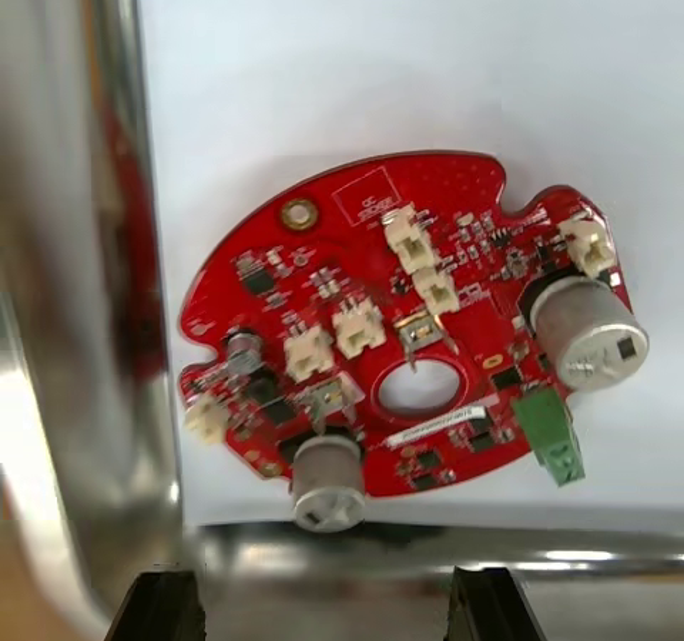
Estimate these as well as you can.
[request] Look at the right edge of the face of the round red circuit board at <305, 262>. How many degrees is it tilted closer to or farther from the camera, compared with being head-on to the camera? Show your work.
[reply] Normal (right, down, forward): (0.08, 0.61, -0.79)
Result: Farther by 2°
